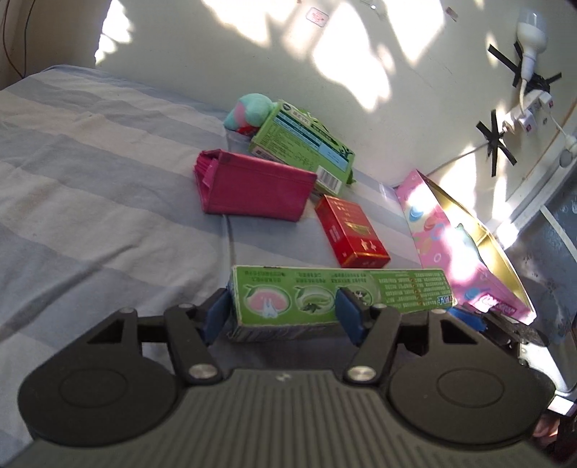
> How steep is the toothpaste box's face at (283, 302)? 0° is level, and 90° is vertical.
18°
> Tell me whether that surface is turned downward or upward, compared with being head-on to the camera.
Up
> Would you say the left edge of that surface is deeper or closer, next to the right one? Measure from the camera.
Closer
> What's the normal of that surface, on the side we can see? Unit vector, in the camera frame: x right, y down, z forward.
[0.33, -0.51, -0.80]
